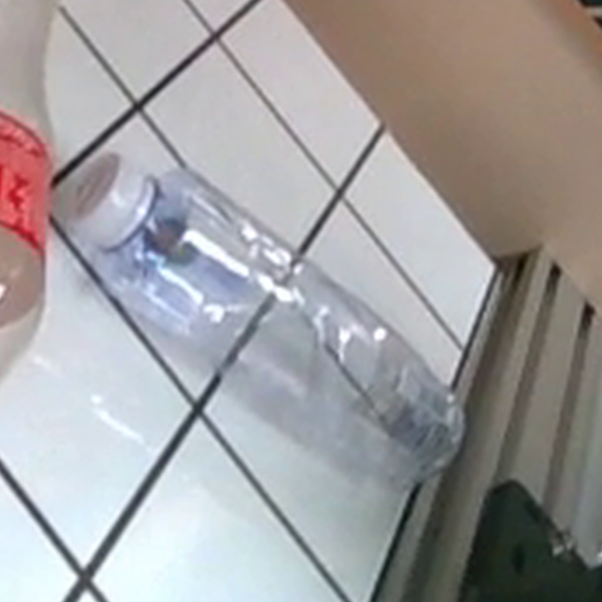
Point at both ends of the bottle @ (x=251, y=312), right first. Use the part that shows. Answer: (x=444, y=465) and (x=73, y=171)
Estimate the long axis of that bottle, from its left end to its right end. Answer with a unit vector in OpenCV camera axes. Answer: [0.66, 0.52, 0.53]
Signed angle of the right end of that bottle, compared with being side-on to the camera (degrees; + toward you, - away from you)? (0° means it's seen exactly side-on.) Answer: -32
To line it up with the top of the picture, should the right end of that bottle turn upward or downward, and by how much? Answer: turn it upward by 38°
